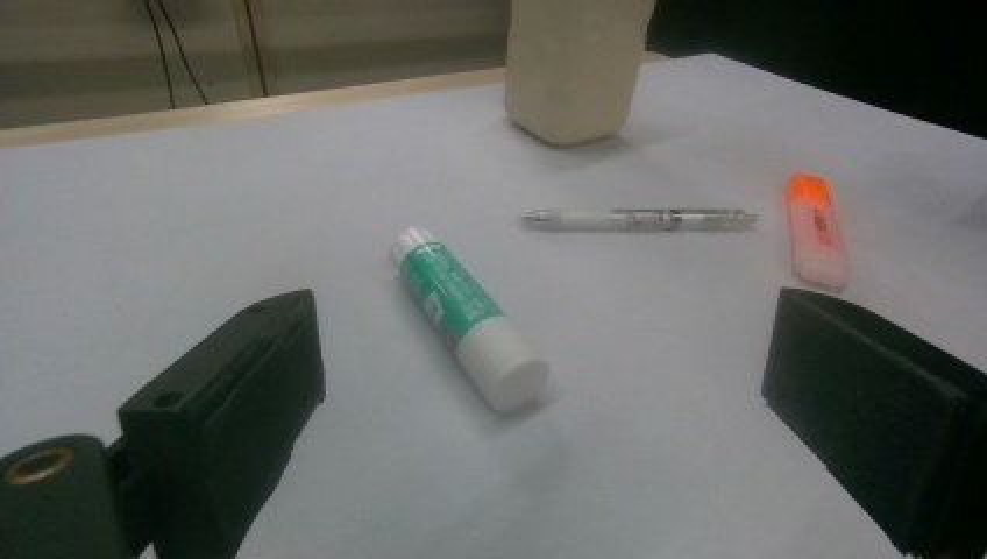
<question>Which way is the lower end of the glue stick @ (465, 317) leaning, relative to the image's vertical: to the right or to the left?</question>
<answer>To the right</answer>
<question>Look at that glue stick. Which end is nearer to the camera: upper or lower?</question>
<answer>The lower end</answer>
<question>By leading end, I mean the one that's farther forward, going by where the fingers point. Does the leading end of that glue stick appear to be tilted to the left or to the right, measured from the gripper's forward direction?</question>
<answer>To the left</answer>
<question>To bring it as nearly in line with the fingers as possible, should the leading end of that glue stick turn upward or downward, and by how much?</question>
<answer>Turn it downward by 24°</answer>
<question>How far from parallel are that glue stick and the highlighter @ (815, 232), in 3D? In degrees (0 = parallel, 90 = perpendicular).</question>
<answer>52°</answer>
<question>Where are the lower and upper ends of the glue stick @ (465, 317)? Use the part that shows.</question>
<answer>(531, 400) and (401, 234)</answer>
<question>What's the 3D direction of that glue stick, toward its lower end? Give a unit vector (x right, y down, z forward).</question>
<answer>(0.52, 0.57, -0.64)</answer>
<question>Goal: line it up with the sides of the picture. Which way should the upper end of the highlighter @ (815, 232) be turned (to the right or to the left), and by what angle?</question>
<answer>Turn it to the right by 11°</answer>
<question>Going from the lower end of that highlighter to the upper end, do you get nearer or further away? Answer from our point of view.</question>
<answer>Further away</answer>
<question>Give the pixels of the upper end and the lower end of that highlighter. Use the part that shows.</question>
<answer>(803, 173) and (827, 291)</answer>
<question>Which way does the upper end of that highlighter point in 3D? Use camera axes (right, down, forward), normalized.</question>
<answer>(0.36, -0.60, 0.72)</answer>
